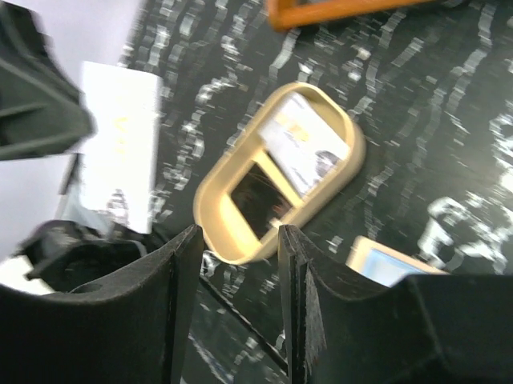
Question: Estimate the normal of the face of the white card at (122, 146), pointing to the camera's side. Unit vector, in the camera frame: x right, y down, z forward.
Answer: [-0.42, 0.22, -0.88]

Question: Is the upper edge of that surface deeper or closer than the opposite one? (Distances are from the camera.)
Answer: closer

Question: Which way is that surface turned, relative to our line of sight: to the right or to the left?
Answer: left

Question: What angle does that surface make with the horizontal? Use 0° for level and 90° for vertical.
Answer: 22 deg

